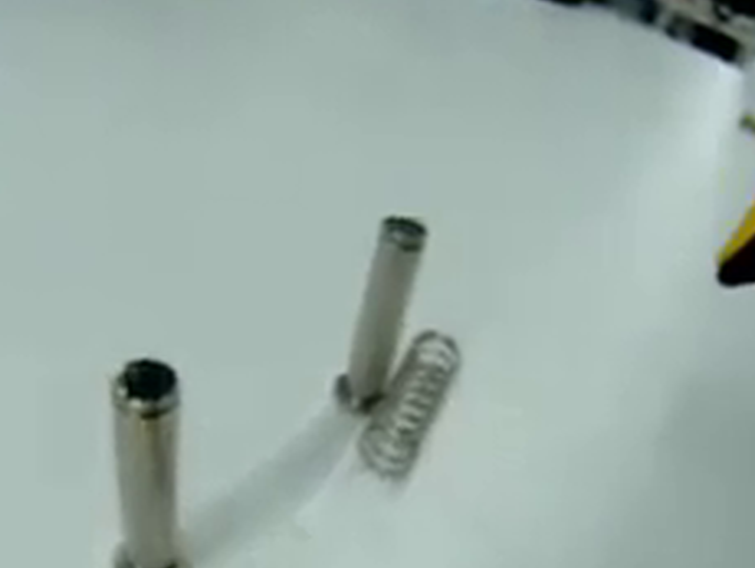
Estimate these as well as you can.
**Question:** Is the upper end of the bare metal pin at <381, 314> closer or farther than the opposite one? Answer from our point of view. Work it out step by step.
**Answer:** Ends: upper <404, 217>; lower <357, 412>
Axis, lower to upper (right, down, forward): (0.19, -0.82, -0.55)
Result: Closer.

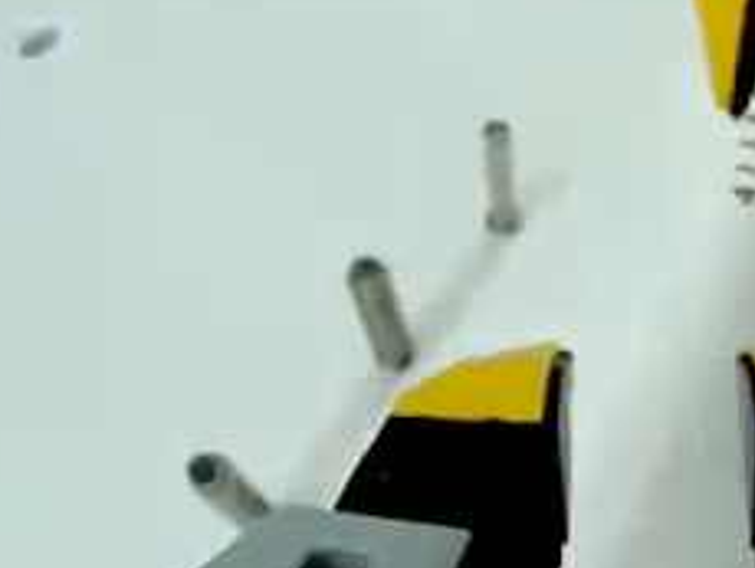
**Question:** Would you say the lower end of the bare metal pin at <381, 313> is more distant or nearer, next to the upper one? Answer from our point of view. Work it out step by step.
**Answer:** Ends: lower <402, 369>; upper <362, 257>
Axis, upper to lower (right, down, forward): (0.19, 0.61, 0.77)
Result: More distant.

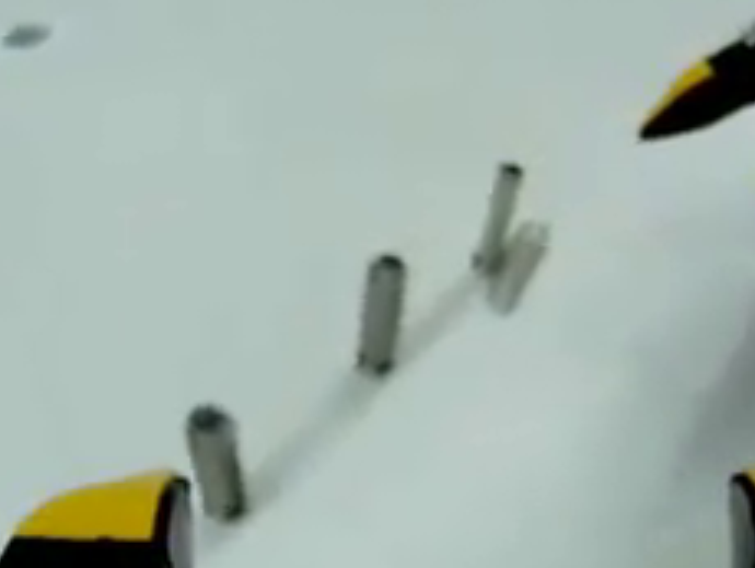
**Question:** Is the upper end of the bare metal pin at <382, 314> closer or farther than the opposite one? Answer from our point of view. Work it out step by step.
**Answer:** Ends: upper <391, 254>; lower <373, 375>
Axis, lower to upper (right, down, forward): (0.10, -0.70, -0.70)
Result: Closer.

